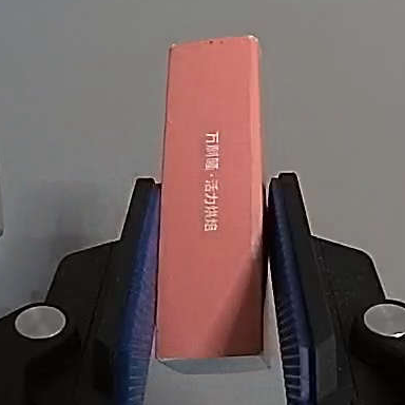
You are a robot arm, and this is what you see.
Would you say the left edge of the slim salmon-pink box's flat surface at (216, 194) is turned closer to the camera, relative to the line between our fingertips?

no

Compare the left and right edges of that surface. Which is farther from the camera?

left

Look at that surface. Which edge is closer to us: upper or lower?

lower

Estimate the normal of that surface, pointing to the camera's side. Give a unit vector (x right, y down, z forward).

x=-0.20, y=-0.38, z=-0.90

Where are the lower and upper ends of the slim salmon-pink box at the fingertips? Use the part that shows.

(210, 368) and (215, 37)

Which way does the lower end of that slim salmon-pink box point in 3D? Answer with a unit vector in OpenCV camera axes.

x=-0.02, y=0.92, z=-0.38

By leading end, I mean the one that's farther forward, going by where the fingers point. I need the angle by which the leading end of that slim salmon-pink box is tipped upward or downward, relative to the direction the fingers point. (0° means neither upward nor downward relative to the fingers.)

38° up

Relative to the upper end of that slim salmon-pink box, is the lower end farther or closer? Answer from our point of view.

closer

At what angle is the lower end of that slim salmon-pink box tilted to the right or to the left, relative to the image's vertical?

1° left

